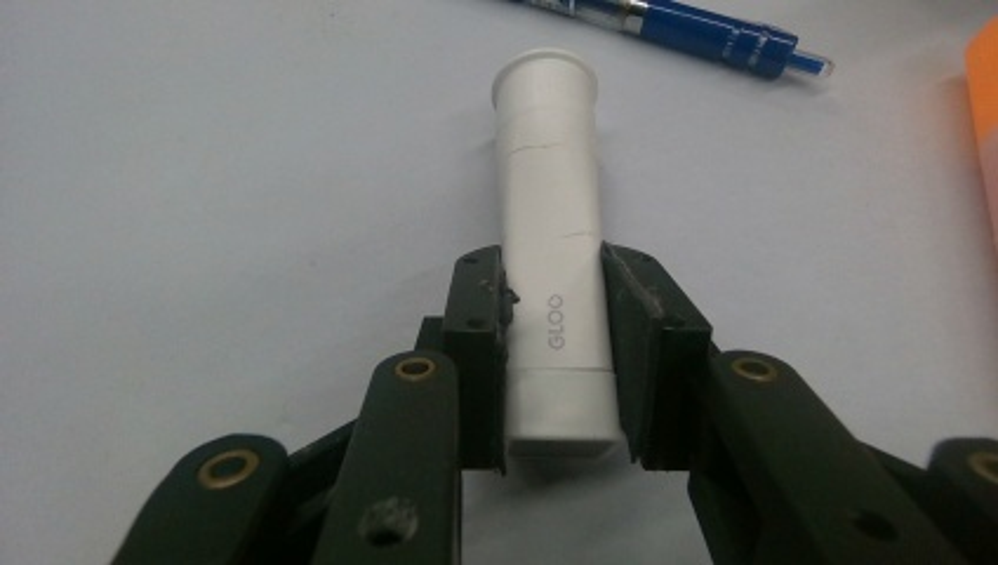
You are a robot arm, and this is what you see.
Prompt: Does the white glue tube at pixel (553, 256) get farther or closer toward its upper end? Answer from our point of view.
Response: Farther

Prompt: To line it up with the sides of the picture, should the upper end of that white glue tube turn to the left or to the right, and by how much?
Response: Turn it 2 degrees to the right

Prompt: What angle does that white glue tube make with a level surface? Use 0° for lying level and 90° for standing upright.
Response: 2 degrees

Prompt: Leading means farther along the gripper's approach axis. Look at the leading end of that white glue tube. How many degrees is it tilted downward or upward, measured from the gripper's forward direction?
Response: 45 degrees upward

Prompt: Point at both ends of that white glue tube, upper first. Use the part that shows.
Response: (544, 49) and (560, 455)

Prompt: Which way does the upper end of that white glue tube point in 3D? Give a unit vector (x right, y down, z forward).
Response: (0.01, -0.89, 0.47)

